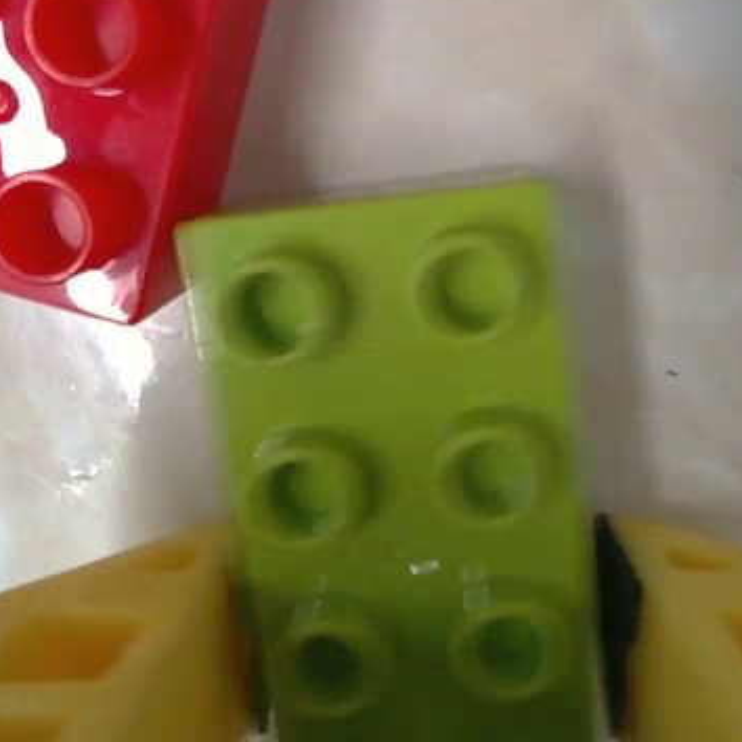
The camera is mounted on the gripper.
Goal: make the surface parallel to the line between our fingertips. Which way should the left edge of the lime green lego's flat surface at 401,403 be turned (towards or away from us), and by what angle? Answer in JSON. {"turn": "none", "degrees": 0}
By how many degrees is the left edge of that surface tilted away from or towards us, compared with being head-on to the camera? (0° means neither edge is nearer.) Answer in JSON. {"direction": "away", "degrees": 1}
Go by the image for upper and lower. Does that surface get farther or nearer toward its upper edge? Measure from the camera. nearer
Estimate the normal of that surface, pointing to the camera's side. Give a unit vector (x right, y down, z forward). (-0.06, 0.28, -0.96)
